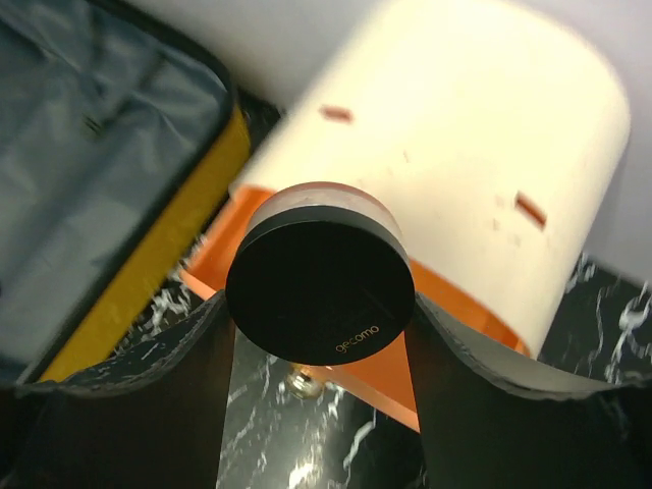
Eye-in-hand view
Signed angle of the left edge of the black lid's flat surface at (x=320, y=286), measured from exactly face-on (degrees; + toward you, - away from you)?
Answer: -4
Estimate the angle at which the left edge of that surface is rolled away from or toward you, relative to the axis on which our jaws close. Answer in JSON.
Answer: {"direction": "away", "degrees": 2}
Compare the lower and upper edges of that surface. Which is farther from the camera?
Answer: The lower edge
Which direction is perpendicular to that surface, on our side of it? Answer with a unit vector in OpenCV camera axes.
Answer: x=-0.05, y=0.49, z=-0.87
